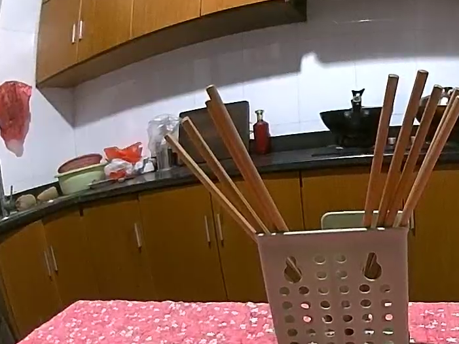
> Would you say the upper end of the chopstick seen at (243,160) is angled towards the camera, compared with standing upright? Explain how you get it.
Ends: upper (206,87); lower (283,233)
Axis, lower to upper (right, down, forward): x=-0.49, y=-0.84, z=-0.24
Up: x=-0.12, y=-0.99, z=-0.06
Result: Yes
